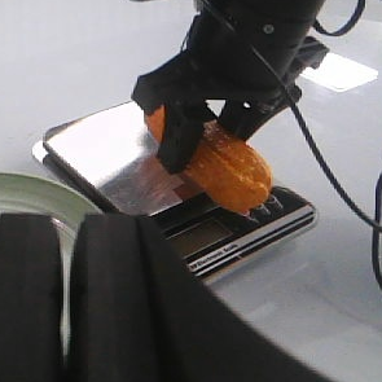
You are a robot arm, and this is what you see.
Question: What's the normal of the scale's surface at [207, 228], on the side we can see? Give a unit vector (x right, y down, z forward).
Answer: x=0.16, y=-0.73, z=-0.66

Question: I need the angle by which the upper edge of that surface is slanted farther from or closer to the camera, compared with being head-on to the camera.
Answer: Farther from the camera by 45 deg.

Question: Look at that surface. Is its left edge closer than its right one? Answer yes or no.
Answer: Yes.

